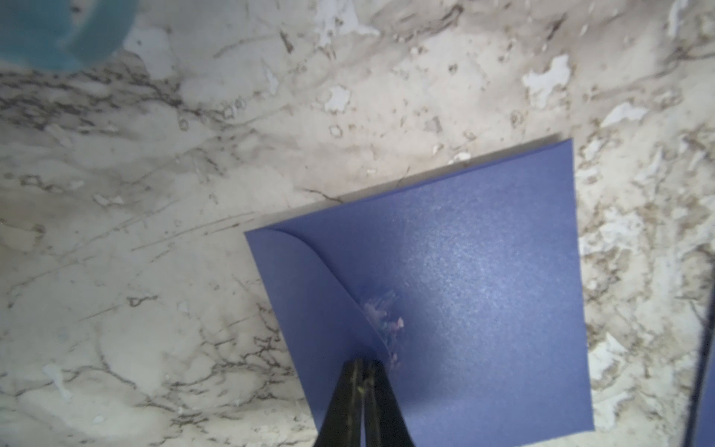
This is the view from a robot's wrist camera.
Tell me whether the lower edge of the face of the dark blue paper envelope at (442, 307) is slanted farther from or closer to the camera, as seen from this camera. Farther.
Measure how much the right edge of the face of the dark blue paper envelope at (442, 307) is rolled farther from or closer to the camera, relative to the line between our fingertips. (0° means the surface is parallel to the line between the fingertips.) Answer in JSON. {"direction": "farther", "degrees": 1}
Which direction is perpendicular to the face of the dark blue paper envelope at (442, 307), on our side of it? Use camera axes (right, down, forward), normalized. x=0.01, y=0.18, z=-0.98
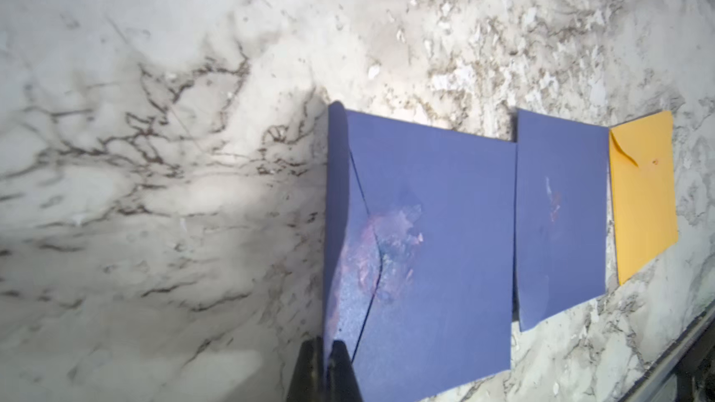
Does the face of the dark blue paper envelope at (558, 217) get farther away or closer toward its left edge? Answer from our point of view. Closer.
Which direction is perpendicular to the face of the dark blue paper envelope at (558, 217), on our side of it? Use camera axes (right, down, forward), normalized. x=0.56, y=0.03, z=-0.82
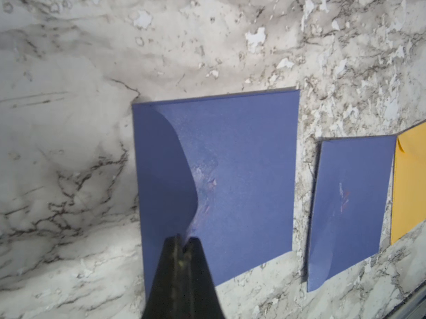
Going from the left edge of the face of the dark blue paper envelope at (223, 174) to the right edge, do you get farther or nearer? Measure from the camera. Farther.
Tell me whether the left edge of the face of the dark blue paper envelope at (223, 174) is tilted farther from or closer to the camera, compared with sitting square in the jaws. Closer.
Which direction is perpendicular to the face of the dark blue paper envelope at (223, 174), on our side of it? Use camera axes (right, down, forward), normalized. x=0.54, y=0.27, z=-0.79
